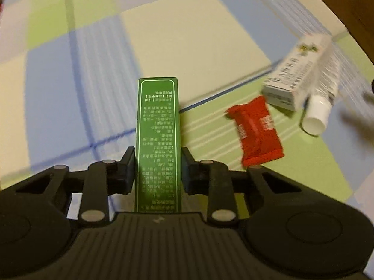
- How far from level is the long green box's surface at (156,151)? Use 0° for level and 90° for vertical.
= 2°
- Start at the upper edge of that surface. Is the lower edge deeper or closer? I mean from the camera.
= closer
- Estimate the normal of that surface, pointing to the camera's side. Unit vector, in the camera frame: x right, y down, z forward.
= (0.08, -0.33, -0.94)
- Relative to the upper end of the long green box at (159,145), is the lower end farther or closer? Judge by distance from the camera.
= closer
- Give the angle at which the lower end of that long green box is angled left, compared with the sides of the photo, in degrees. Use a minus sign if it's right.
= -1
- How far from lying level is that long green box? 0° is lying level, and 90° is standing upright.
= 2°
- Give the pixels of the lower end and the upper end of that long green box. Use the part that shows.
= (160,212) and (158,77)
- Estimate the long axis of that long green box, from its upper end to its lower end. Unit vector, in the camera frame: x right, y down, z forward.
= (0.07, 0.94, -0.32)
